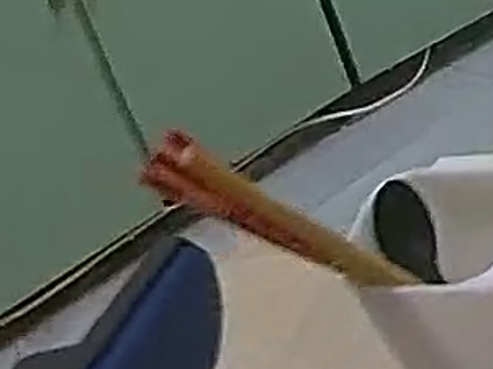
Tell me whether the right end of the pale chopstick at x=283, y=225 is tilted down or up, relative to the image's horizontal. Down.
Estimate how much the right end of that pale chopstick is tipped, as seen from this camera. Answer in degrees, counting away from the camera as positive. 28
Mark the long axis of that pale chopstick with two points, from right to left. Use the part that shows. x=417, y=292 and x=152, y=153
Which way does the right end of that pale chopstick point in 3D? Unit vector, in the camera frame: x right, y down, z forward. x=0.80, y=0.43, z=0.42
